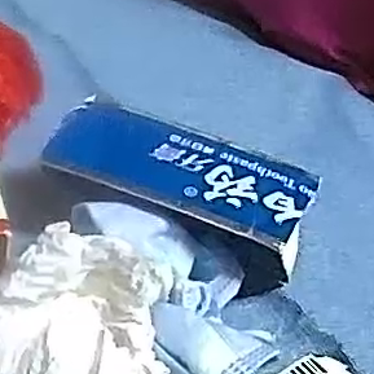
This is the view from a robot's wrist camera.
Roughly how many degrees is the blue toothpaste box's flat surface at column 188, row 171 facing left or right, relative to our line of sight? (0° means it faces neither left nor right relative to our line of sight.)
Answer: 6° right
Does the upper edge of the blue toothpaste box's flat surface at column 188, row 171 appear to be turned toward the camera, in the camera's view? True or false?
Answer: false
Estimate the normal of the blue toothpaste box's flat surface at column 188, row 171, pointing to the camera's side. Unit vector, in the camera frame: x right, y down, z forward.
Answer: (0.07, -0.69, -0.72)
